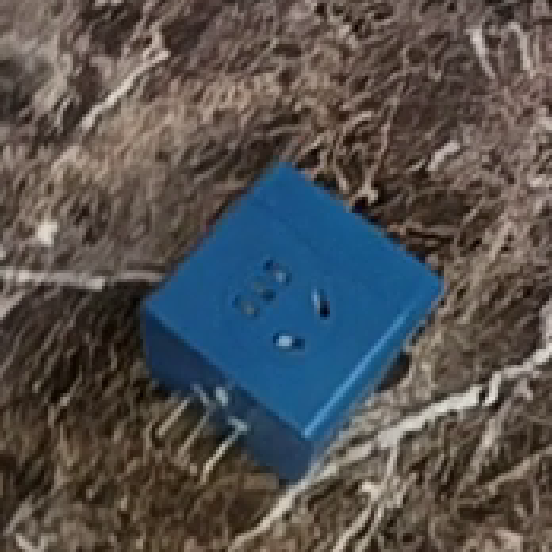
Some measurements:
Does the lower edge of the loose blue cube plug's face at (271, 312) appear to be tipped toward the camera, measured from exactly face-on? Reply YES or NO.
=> YES
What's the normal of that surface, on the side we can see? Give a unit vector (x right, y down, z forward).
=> x=0.06, y=-0.38, z=-0.92
